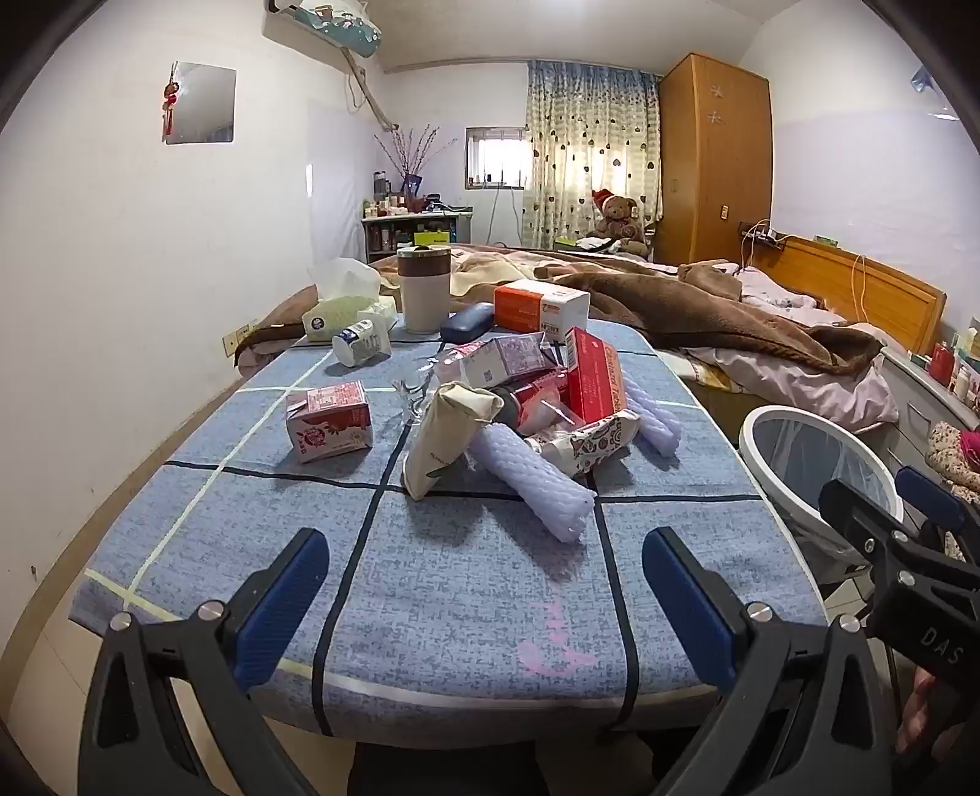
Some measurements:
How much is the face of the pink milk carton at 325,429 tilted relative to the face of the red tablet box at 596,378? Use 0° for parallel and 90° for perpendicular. 59 degrees
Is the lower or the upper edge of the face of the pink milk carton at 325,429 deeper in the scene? lower
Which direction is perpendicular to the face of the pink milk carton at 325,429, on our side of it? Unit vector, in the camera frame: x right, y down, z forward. x=0.46, y=0.52, z=-0.72
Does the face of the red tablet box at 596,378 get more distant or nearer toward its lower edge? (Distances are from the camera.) nearer
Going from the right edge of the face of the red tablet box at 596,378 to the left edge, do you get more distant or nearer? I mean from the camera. nearer
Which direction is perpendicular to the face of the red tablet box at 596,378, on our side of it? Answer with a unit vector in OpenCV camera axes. x=0.47, y=-0.47, z=-0.75
